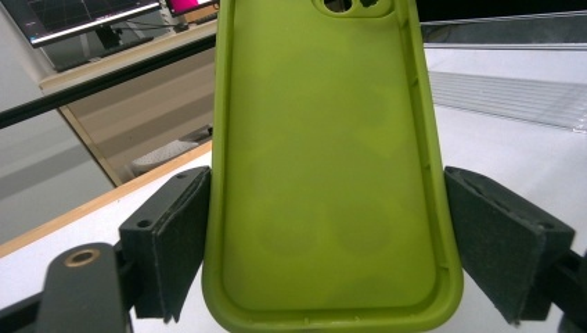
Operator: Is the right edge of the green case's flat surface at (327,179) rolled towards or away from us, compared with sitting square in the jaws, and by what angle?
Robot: 0 deg
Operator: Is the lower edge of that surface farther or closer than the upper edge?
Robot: Closer
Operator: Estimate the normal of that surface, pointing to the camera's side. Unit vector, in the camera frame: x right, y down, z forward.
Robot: [-0.01, -0.19, -0.98]
